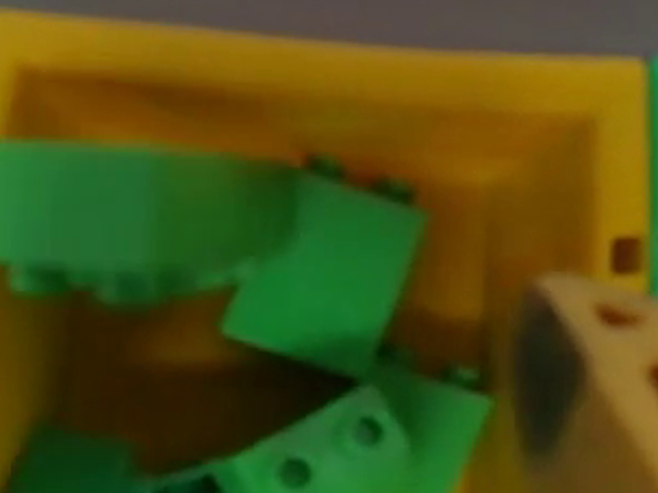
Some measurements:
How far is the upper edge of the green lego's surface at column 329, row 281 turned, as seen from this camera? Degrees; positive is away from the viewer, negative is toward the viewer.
2
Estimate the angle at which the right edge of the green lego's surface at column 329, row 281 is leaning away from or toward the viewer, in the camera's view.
Away by 6°.
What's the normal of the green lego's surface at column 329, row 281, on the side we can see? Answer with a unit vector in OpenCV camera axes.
(0.10, -0.07, -0.99)
